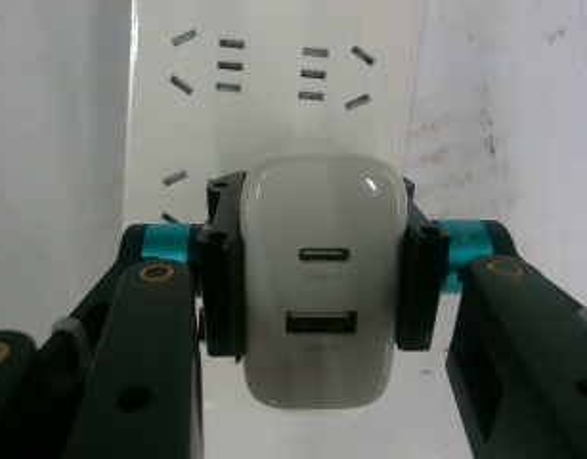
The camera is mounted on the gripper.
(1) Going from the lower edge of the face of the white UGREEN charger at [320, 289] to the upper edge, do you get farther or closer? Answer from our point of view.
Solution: closer
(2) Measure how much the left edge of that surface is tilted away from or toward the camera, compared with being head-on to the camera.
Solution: 6 degrees toward
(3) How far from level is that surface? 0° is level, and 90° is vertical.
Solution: 3 degrees
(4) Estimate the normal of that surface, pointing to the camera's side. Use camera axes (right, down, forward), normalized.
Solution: x=0.05, y=0.21, z=-0.98
